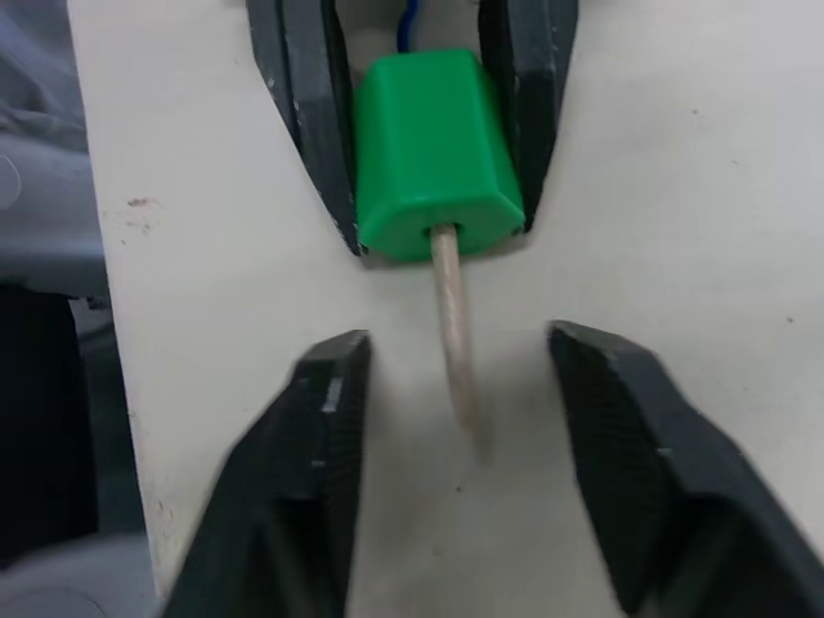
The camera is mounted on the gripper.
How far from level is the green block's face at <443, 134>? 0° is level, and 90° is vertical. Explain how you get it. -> Normal (right, down, forward): [0.02, -0.24, -0.97]
Up: [-0.04, -0.25, -0.97]
Result: 3°
